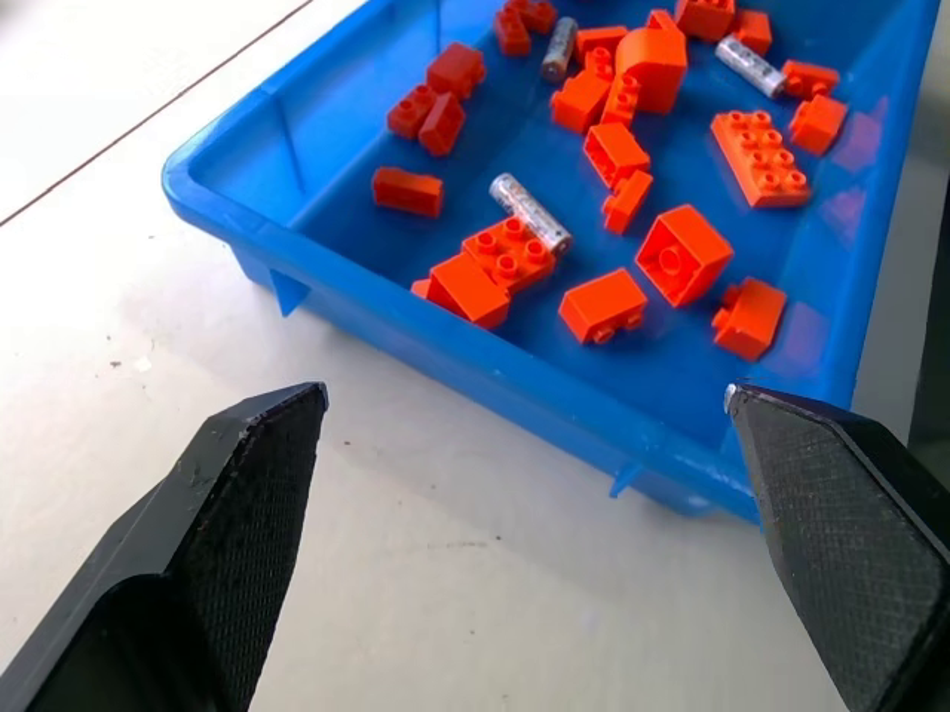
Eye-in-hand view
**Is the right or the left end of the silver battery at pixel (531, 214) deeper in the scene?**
left

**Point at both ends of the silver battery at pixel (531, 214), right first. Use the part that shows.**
(567, 248) and (494, 179)

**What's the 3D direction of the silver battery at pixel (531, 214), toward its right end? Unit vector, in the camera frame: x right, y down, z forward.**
(0.62, 0.70, -0.36)

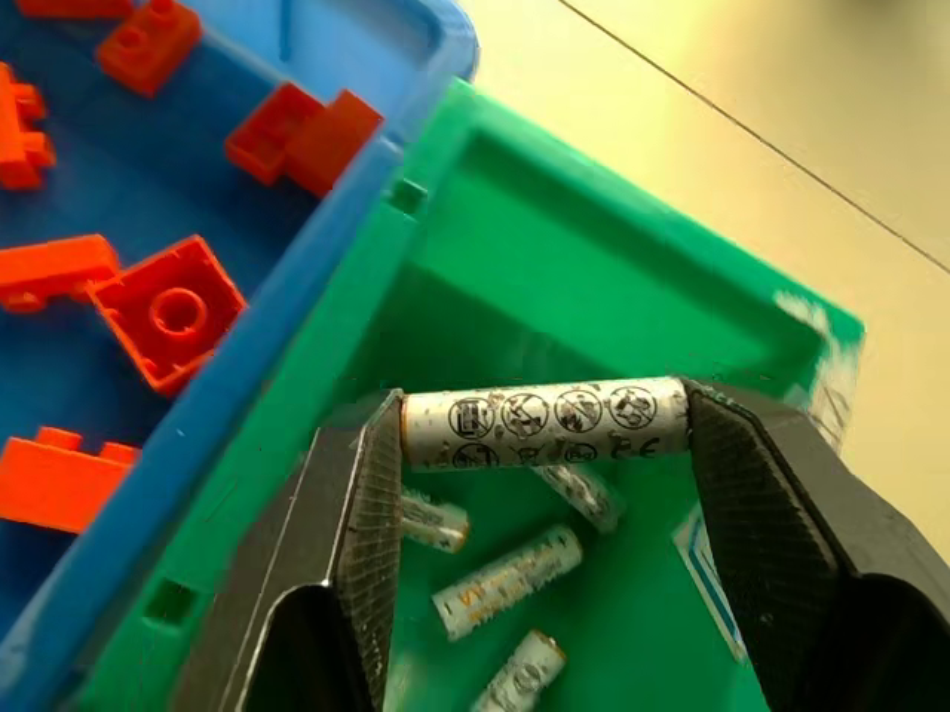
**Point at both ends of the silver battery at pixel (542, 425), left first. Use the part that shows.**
(403, 438) and (687, 412)

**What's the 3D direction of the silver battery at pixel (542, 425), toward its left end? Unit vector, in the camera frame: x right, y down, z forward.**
(-0.99, 0.10, 0.04)

